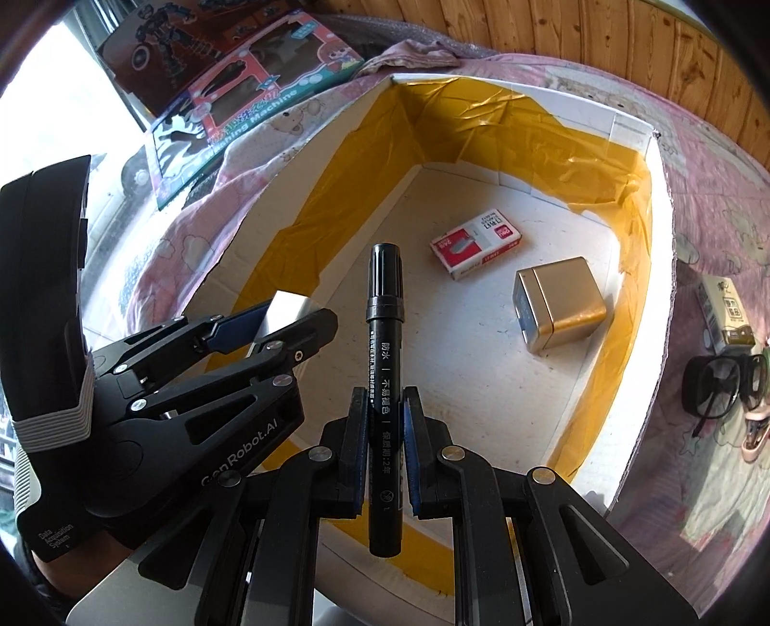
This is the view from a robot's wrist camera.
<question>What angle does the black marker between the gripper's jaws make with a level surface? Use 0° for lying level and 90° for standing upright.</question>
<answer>7°</answer>
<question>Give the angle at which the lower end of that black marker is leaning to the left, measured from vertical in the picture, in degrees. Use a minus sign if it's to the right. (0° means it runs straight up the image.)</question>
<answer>0</answer>
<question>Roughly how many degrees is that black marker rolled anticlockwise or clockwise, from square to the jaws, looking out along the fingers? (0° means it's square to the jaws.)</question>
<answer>0°</answer>
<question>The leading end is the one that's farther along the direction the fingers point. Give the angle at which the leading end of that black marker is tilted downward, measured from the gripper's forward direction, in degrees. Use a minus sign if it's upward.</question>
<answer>-60</answer>
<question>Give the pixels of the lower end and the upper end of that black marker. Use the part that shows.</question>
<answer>x=385, y=556 and x=384, y=243</answer>
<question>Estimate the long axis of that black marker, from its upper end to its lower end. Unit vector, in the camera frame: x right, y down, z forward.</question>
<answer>x=0.01, y=0.96, z=-0.28</answer>
